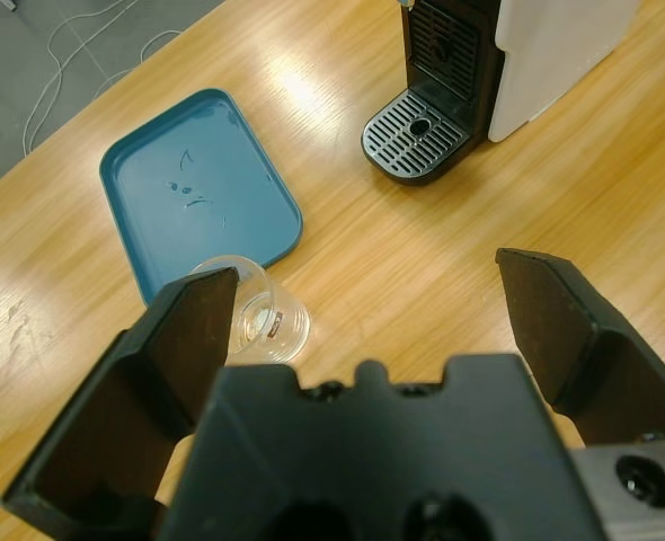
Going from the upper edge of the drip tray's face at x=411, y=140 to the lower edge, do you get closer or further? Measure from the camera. Closer
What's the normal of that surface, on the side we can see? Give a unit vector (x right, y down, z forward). (-0.25, -0.33, -0.91)
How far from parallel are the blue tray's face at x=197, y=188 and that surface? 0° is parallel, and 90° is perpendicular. 0°
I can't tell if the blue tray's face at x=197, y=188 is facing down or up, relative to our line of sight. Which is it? Up
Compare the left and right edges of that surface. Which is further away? Left
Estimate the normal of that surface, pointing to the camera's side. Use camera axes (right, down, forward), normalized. (-0.25, -0.33, -0.91)
